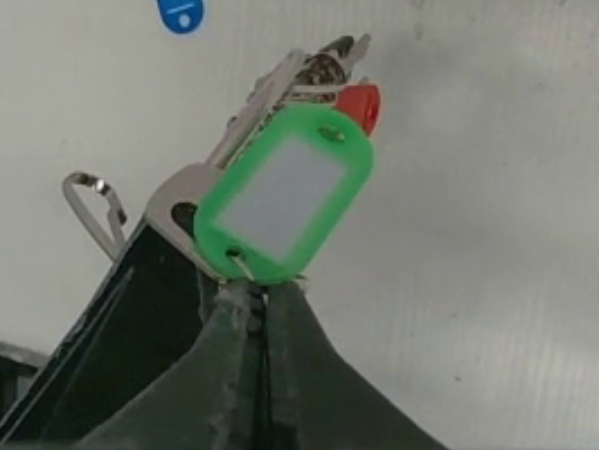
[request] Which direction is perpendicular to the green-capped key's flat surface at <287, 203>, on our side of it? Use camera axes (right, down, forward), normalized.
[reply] (0.34, -0.11, -0.93)
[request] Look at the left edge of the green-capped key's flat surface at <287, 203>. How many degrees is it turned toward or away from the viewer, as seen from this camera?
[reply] 19° toward the viewer.
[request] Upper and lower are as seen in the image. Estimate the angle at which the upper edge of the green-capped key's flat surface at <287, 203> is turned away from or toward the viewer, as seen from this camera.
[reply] 8° away from the viewer.
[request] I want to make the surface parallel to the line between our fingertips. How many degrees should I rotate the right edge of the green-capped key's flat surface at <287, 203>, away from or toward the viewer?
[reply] Turn it 18° toward the viewer.
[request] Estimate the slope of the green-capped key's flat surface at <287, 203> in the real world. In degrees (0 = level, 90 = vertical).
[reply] 45°.
